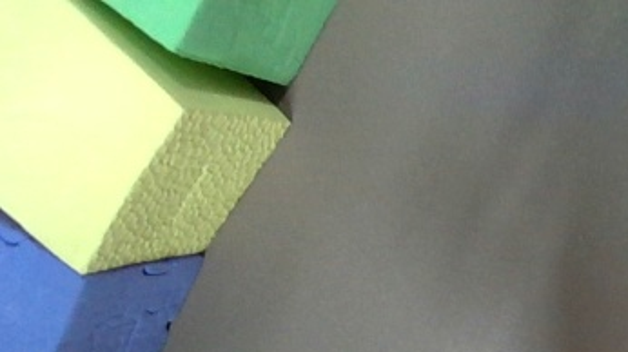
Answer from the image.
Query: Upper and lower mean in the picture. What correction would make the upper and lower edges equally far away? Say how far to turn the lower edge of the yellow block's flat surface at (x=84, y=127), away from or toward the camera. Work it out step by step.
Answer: Normal (right, down, forward): [-0.39, 0.06, -0.92]
Result: Turn it 3° toward the camera
